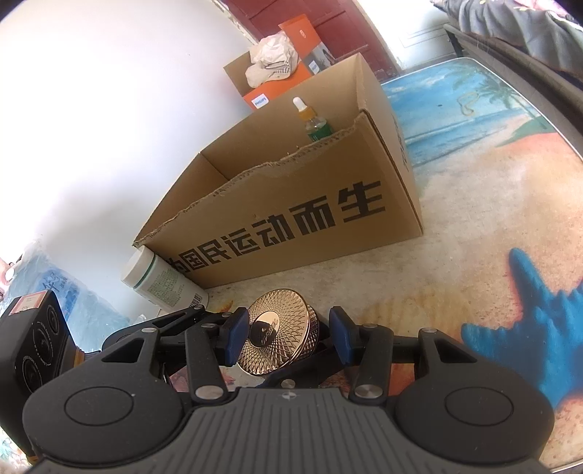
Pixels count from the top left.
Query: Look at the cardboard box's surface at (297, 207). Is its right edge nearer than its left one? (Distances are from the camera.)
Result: yes
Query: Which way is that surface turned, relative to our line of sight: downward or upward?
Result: downward
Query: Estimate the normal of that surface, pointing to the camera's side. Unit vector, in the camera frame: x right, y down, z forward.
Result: x=-0.18, y=0.77, z=-0.61
